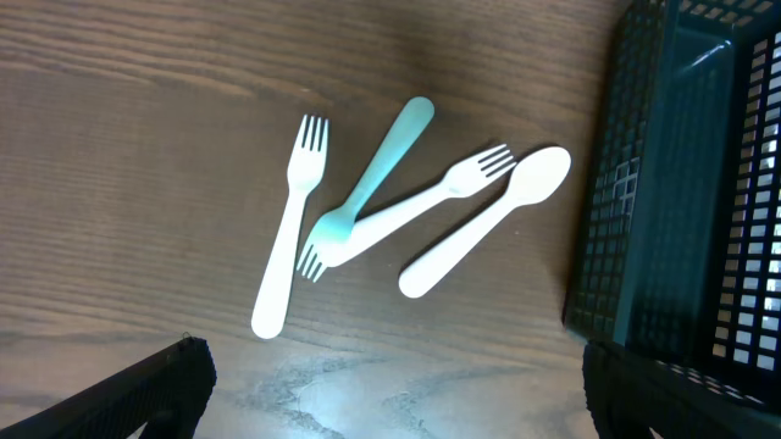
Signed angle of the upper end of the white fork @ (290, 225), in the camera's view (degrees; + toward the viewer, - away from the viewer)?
-2
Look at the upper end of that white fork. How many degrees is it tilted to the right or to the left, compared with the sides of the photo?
To the right by 14 degrees
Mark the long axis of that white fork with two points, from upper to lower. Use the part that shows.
(318, 117) and (263, 338)
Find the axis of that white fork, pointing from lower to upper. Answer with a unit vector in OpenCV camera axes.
[0.22, -0.97, 0.10]
